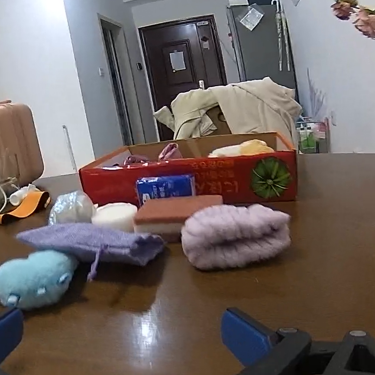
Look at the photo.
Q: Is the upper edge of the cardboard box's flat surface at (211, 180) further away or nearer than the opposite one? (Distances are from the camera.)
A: Nearer
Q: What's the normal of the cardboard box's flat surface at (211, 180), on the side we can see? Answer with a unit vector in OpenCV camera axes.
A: (-0.17, 0.31, -0.94)
